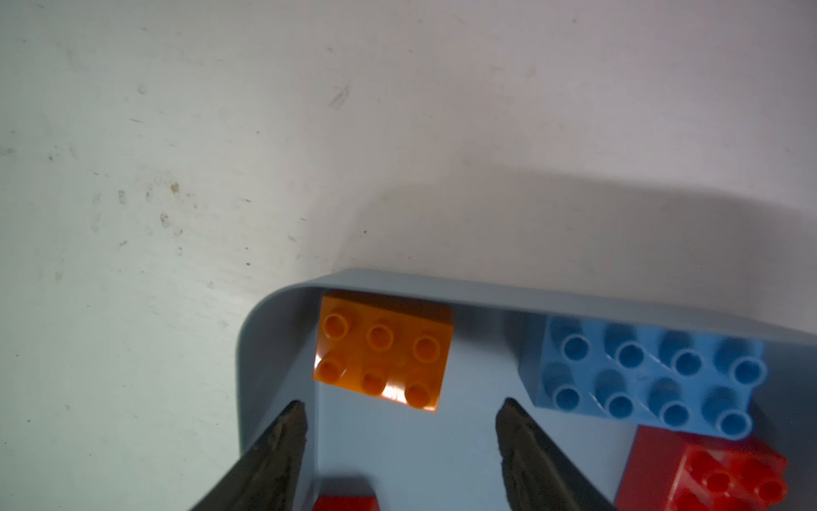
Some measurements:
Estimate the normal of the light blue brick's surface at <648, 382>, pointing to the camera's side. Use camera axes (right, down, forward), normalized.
[-0.12, 0.16, -0.98]

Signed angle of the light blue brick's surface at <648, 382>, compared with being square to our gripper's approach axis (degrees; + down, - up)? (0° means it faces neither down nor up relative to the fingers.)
-18

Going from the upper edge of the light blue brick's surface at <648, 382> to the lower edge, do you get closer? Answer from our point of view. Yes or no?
No

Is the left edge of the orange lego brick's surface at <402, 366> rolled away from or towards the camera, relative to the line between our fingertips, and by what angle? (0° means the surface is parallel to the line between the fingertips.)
4° away

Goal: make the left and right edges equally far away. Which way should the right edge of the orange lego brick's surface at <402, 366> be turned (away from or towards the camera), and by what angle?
Turn it 6° away from the camera

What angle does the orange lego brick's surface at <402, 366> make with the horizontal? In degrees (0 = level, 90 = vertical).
4°

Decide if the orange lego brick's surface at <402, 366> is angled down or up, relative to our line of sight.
Down

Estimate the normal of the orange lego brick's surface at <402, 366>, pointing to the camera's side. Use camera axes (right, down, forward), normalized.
[-0.06, 0.19, -0.98]

